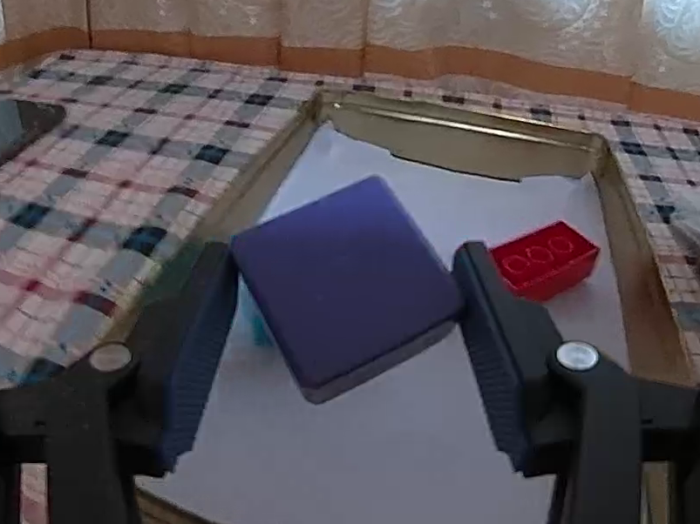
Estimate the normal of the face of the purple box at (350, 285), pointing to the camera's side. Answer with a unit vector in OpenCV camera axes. x=-0.01, y=-0.45, z=-0.89
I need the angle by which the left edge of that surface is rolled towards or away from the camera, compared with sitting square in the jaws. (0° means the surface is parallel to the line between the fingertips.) 2 degrees away from the camera.
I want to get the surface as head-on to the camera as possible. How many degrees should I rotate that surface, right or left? 0 degrees.
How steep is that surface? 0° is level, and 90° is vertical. 24 degrees.
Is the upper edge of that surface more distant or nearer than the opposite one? More distant.
